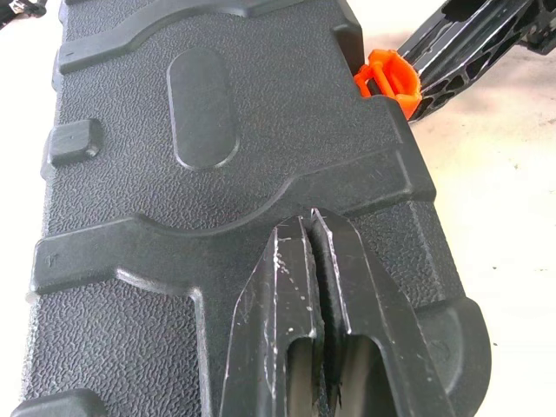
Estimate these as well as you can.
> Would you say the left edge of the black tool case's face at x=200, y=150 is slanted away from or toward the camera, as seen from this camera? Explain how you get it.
Normal (right, down, forward): [-0.16, -0.45, -0.88]
Result: Away.
